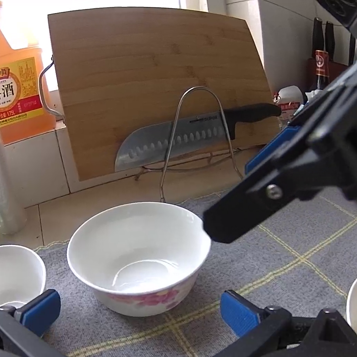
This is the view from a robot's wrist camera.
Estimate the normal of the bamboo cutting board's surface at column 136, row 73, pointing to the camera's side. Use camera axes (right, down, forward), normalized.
[0.44, -0.03, -0.90]
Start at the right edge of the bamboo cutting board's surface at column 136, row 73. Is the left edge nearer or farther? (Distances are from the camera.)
Nearer
